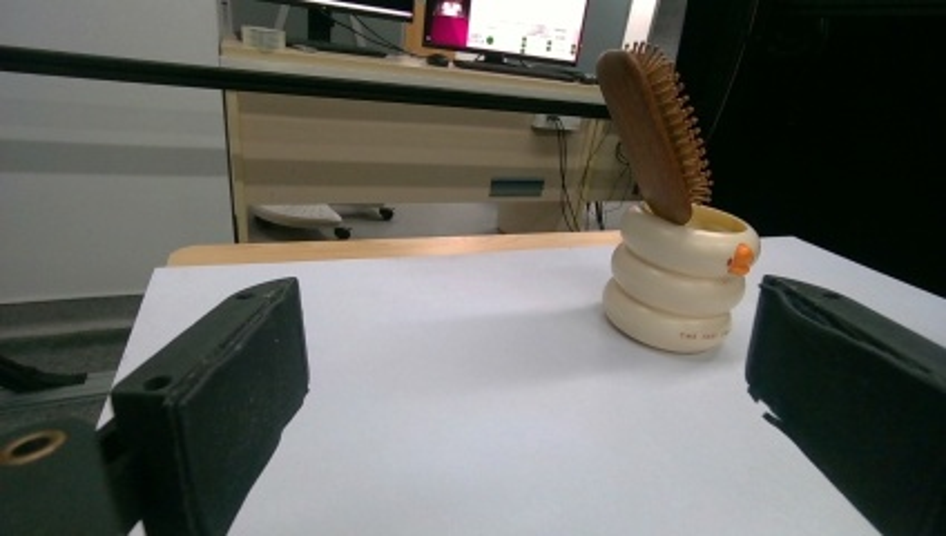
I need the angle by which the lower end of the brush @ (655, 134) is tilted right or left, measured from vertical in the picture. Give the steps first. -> Ends: lower (688, 222); upper (620, 44)
Result: 21 degrees right
